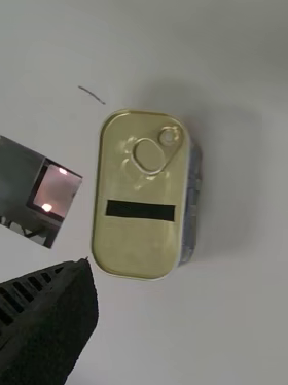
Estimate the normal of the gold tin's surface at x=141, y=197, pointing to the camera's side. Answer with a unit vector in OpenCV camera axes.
(-0.31, -0.11, -0.94)

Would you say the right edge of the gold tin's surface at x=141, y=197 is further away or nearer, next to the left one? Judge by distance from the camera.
nearer

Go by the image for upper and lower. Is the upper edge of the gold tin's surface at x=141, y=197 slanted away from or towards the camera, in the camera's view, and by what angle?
6 deg away

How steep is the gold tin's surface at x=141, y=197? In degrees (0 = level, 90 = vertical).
2 deg

